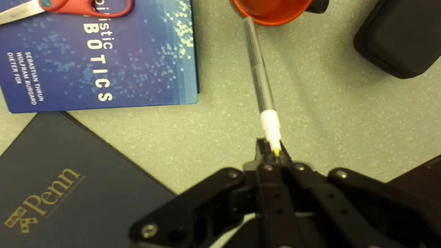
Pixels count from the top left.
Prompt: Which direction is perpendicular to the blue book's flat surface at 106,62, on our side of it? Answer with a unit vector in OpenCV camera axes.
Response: x=0.06, y=0.34, z=-0.94

